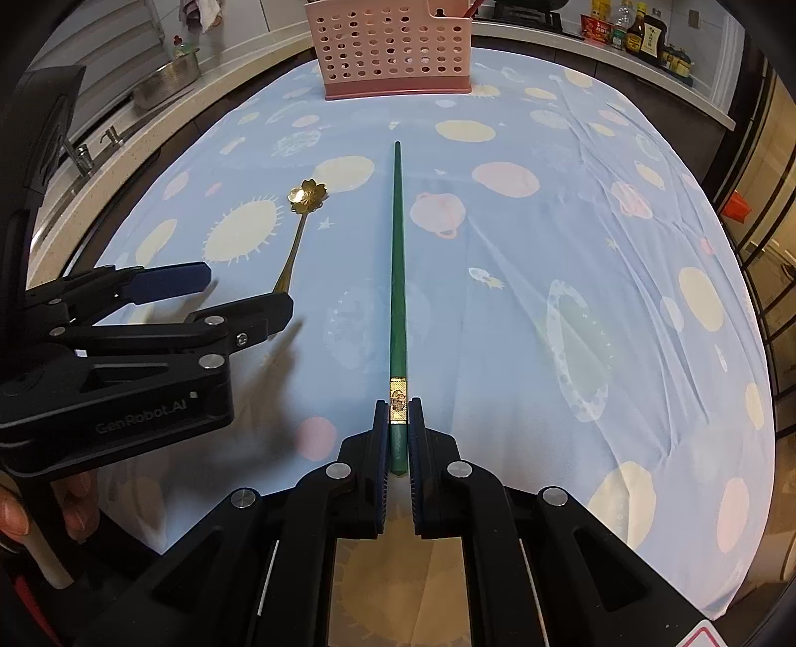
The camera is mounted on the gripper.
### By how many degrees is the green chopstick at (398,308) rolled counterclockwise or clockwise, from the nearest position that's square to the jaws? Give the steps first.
Ends: upper (397,142); lower (398,475)
Axis, lower to upper (right, down, forward): x=0.00, y=-0.87, z=0.50
Fingers: x=0.00, y=-0.22, z=0.98
Result: counterclockwise by 1°

